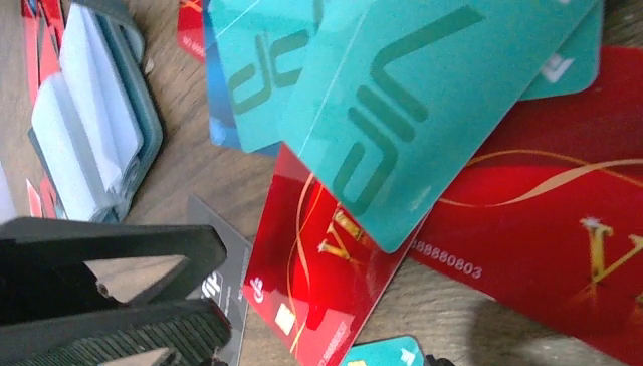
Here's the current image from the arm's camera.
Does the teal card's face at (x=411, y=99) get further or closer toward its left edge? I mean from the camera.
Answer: Further.
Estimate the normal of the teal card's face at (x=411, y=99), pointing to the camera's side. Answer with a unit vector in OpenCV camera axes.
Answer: x=-0.69, y=0.14, z=-0.71
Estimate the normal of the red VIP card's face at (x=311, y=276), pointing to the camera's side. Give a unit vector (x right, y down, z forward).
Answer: x=-0.70, y=0.12, z=-0.71
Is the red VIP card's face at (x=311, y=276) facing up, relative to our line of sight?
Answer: Nope.
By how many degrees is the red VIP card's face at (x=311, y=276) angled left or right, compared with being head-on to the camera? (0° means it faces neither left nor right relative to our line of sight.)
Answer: 48 degrees left.
